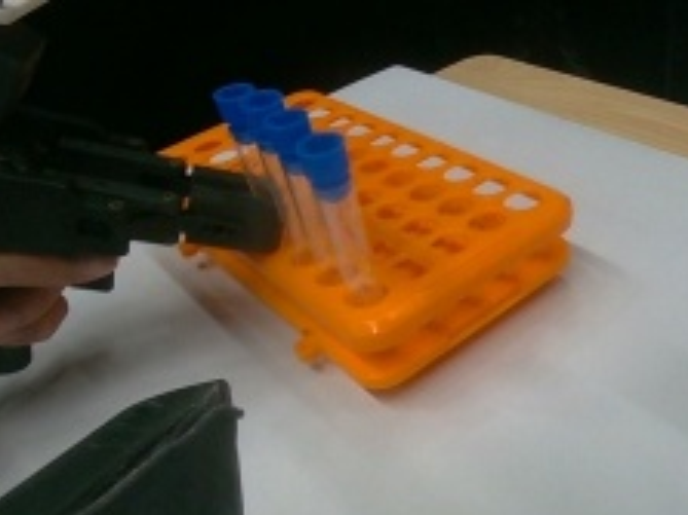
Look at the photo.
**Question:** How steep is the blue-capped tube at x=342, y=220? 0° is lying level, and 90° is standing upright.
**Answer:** 81 degrees

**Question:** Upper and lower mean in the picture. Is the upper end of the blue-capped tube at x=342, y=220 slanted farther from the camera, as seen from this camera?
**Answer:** No

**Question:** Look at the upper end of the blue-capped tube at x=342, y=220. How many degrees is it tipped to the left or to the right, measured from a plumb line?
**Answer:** 2 degrees right

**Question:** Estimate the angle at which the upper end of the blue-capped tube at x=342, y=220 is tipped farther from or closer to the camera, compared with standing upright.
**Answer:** 9 degrees closer

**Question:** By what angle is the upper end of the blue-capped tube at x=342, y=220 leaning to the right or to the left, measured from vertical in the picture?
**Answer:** 16 degrees left

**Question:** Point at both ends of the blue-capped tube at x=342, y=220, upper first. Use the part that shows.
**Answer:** x=318, y=132 and x=365, y=303

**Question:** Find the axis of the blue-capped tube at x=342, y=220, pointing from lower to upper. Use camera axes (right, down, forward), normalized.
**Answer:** (-0.20, -0.73, -0.66)

